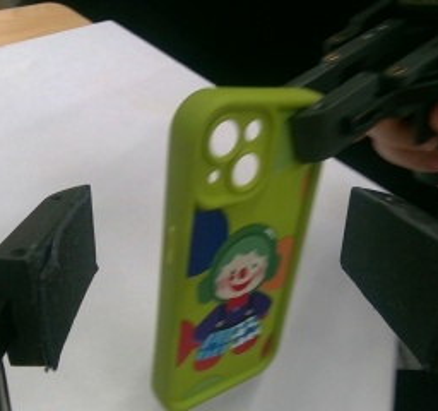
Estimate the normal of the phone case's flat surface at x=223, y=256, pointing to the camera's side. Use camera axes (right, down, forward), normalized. x=0.60, y=0.39, z=-0.70
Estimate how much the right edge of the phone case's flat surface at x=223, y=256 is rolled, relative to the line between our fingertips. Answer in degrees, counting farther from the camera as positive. 32
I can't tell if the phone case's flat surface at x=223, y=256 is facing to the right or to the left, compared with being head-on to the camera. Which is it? Right
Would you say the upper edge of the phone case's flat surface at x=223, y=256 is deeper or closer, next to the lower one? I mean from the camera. Closer
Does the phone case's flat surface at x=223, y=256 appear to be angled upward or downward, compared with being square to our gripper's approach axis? Down
